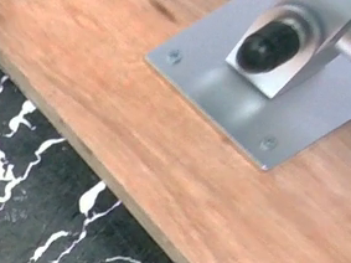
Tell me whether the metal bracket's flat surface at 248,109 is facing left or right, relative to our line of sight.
right

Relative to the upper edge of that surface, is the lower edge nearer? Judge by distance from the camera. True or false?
true

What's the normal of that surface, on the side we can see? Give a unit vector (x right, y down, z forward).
[0.29, -0.52, -0.80]

